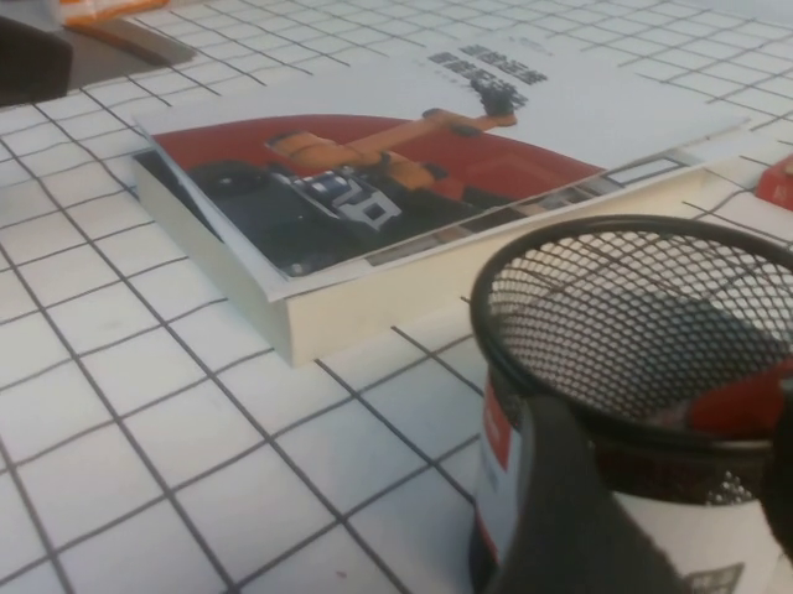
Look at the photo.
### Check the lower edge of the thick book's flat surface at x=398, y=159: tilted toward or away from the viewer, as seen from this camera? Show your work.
Normal (right, down, forward): (-0.02, -0.81, -0.59)
Result: toward

